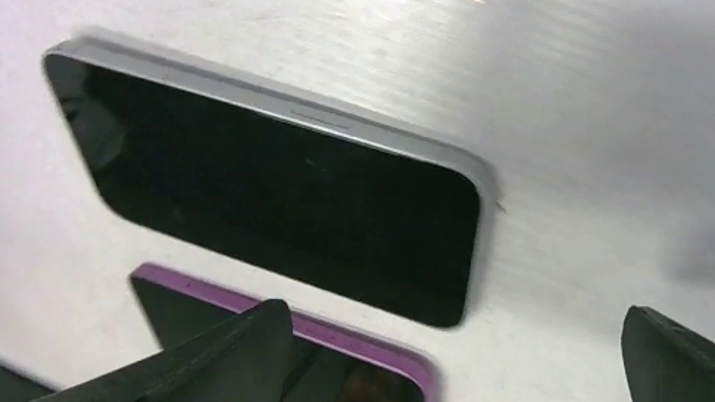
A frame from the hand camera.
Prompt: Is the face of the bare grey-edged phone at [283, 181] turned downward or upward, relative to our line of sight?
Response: down

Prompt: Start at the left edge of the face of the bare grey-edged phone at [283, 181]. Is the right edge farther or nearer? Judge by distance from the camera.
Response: nearer

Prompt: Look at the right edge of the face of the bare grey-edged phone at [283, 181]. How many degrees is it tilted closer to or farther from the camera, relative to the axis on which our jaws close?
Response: 19° closer

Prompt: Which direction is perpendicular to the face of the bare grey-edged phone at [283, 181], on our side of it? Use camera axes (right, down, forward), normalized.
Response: [-0.45, 0.60, -0.66]

